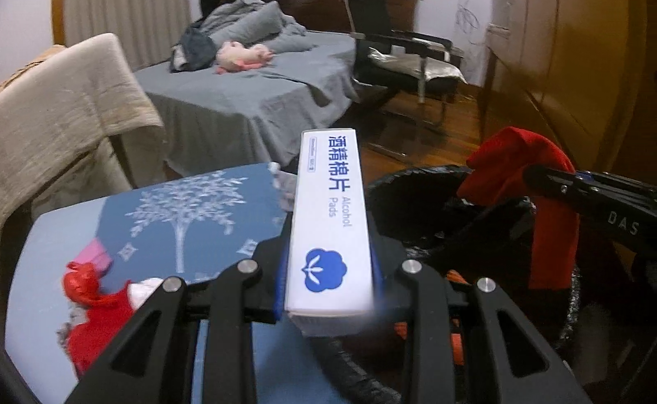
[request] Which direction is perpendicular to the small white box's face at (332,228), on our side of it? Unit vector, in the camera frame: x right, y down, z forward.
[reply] (-0.06, -0.62, -0.78)
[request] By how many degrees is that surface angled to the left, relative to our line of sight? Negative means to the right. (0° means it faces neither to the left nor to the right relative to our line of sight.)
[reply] 3
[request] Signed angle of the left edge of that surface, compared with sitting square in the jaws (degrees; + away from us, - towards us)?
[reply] 4
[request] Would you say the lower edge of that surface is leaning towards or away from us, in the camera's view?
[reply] Towards.
